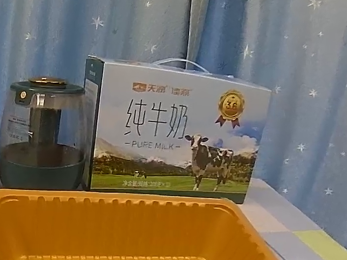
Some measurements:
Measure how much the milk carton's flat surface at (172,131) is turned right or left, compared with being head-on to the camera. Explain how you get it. Normal (right, down, forward): x=0.38, y=0.24, z=-0.89
Result: Right by 23 deg
